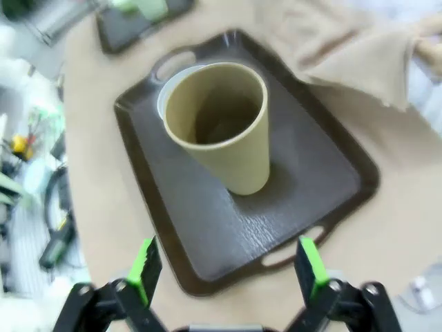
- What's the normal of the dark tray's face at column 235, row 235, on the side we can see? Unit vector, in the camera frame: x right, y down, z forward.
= x=-0.26, y=-0.38, z=-0.89
